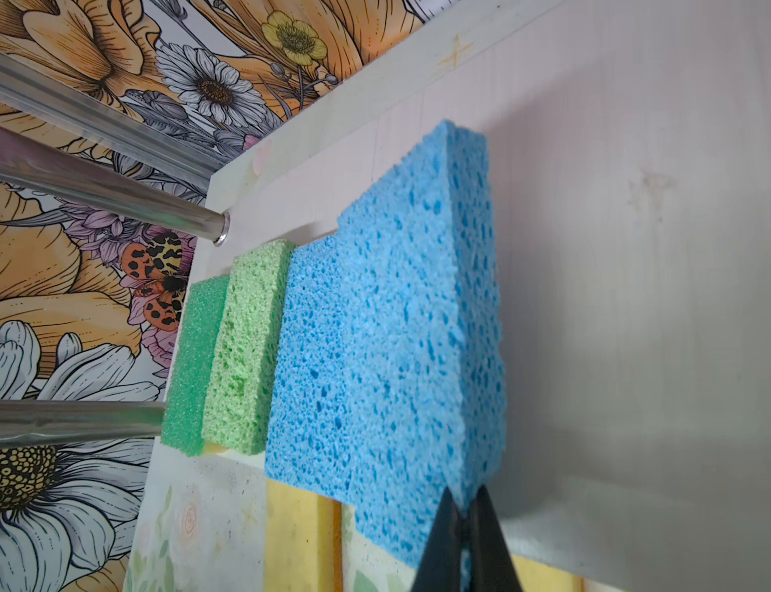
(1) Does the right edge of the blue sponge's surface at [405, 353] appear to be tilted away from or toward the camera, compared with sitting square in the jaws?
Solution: toward
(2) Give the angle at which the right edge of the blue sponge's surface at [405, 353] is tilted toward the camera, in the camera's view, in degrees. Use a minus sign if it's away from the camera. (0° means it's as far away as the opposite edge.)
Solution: 54
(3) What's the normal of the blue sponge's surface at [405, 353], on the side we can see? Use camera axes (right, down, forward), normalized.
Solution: (-0.84, -0.04, -0.54)
